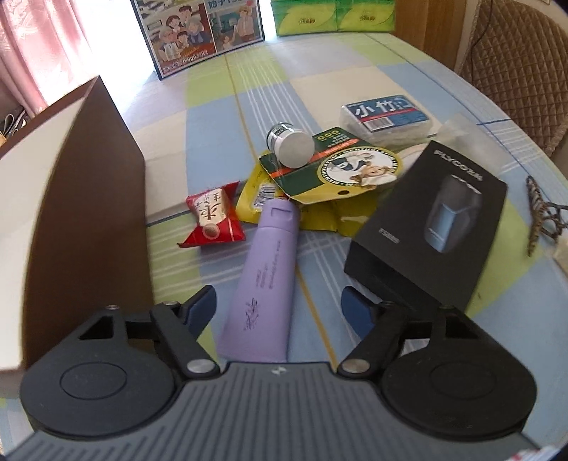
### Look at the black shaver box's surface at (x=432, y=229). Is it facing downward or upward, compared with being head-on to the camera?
Up

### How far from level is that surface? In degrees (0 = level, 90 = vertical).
2°

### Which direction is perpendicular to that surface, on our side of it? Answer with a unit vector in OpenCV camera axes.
[-0.09, -0.53, -0.84]

